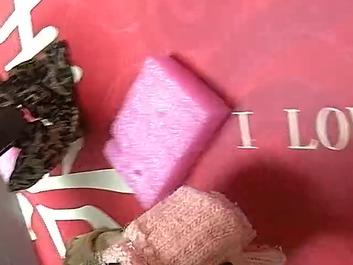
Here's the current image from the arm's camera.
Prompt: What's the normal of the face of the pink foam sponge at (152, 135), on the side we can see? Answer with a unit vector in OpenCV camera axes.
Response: (-0.62, 0.22, -0.75)

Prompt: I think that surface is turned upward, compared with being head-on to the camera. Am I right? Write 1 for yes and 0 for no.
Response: 0

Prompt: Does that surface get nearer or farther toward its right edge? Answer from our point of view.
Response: Nearer

